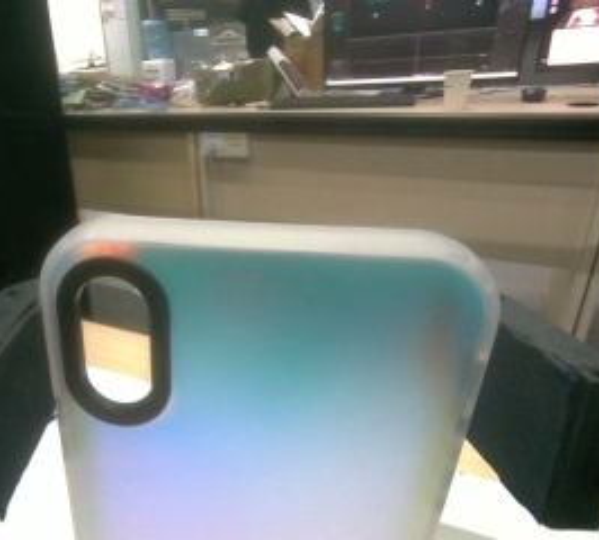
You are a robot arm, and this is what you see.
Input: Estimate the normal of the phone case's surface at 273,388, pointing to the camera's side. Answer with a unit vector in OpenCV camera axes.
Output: (0.11, 0.36, -0.93)
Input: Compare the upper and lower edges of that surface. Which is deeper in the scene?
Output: lower
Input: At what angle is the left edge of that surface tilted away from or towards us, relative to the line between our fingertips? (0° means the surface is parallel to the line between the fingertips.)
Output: away by 4°
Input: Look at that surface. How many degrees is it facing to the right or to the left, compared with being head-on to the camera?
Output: right by 4°
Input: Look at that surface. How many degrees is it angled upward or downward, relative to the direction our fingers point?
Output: down by 3°
